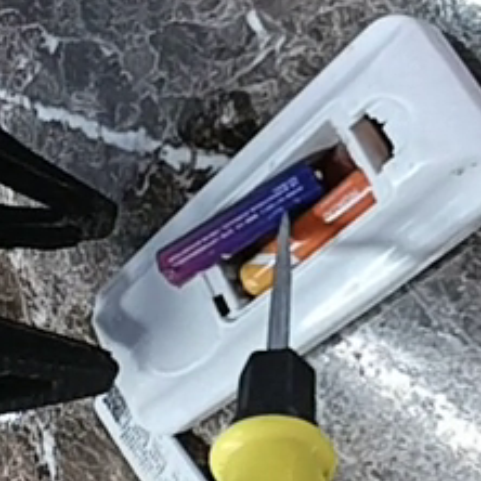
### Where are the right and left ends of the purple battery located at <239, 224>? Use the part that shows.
<317, 175> and <162, 274>

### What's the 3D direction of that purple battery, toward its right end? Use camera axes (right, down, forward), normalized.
[0.79, -0.50, -0.36]

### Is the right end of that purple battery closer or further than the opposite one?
Closer

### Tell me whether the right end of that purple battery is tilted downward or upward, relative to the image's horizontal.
Up

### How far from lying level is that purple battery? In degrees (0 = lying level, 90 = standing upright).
15 degrees

